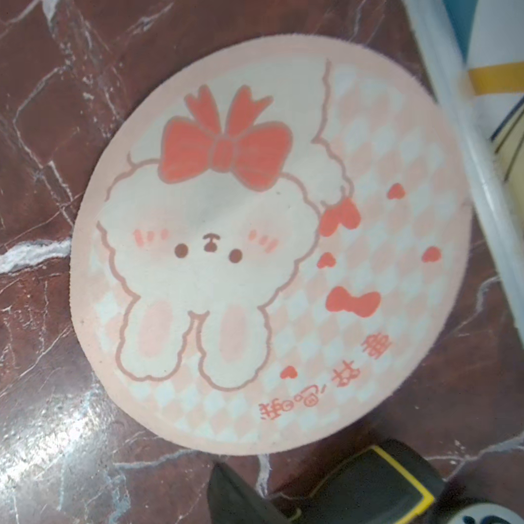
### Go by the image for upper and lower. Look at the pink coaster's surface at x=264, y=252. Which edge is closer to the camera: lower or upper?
the upper edge

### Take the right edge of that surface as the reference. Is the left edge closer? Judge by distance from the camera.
yes

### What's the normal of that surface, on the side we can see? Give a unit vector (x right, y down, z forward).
[0.51, 0.17, -0.84]

